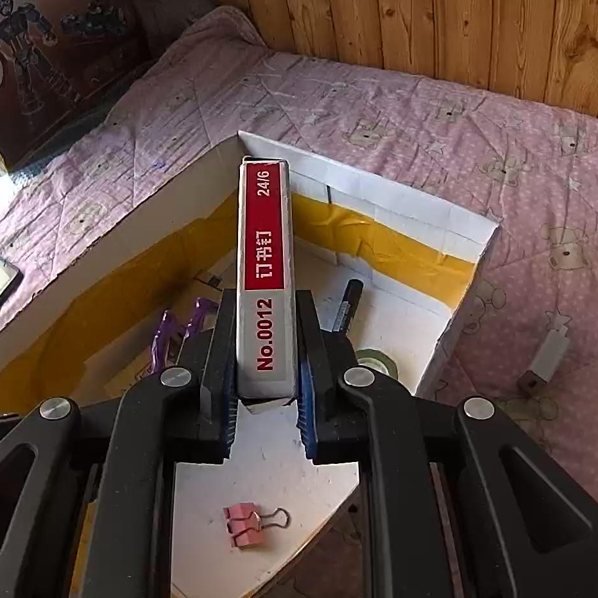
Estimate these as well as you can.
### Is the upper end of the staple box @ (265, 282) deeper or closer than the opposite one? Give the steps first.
Ends: upper (267, 157); lower (263, 406)
Axis, lower to upper (right, down, forward): (-0.03, -0.93, 0.37)
Result: deeper

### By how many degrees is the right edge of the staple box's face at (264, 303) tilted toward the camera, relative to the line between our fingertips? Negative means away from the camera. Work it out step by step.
Normal (right, down, forward): (-0.02, -0.35, -0.94)
Line between the fingertips: (1.00, -0.01, 0.09)
Result: 6

